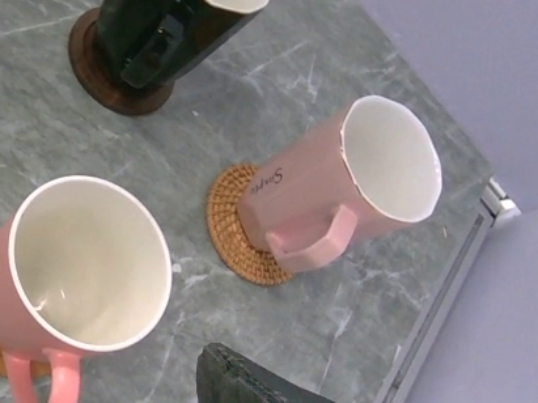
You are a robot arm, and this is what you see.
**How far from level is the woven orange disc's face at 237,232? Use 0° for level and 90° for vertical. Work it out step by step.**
Normal (right, down, forward): (0.64, -0.35, -0.68)
Up: (0.66, -0.34, -0.67)
Result: 1°

